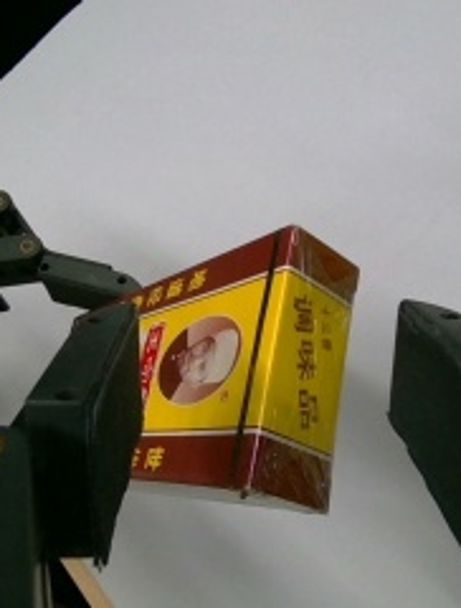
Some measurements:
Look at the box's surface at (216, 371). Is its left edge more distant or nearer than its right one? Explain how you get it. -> Normal (right, down, forward): (-0.73, -0.37, -0.57)
Result: more distant
